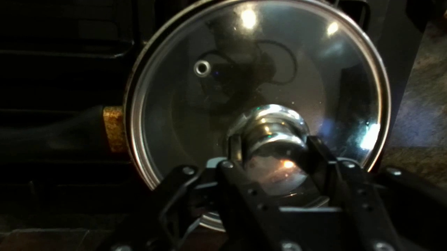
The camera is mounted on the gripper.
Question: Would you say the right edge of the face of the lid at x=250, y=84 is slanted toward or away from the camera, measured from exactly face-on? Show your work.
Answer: Normal (right, down, forward): x=0.07, y=0.45, z=-0.89
Result: Away from the camera

